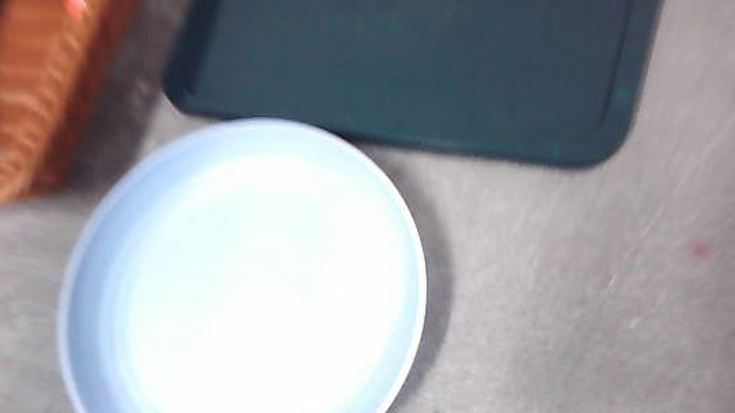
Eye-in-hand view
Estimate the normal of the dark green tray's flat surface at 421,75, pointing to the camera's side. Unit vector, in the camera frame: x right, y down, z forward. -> [-0.20, -0.42, -0.89]
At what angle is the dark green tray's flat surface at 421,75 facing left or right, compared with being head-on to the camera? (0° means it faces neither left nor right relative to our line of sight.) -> Left by 9°.
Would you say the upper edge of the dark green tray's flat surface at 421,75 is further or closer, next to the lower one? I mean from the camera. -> Further.
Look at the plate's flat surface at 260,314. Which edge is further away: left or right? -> The left edge.
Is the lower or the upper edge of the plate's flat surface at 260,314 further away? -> The upper edge.
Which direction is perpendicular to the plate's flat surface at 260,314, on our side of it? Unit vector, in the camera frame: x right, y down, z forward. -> [-0.19, -0.40, -0.90]
